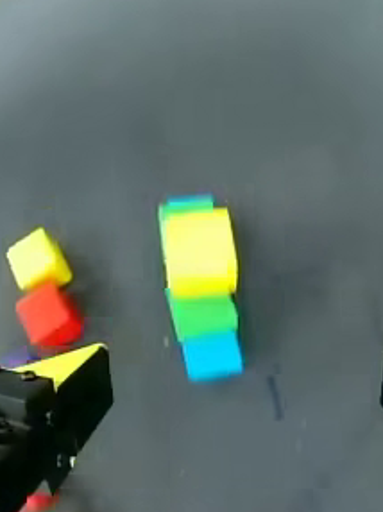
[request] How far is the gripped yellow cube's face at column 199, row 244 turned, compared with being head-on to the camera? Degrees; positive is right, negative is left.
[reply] -5
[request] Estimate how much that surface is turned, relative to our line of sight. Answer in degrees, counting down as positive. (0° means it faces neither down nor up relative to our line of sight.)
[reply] -23
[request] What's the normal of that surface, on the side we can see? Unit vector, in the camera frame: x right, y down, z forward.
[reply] x=-0.11, y=-0.36, z=-0.93
